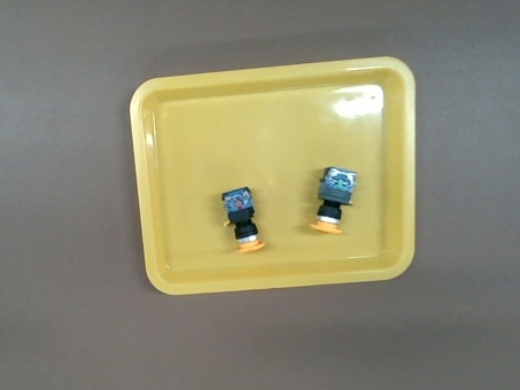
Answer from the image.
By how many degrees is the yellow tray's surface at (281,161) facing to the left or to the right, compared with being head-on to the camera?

10° to the right

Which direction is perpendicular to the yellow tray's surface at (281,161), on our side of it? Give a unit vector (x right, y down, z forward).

[0.12, 0.05, -0.99]

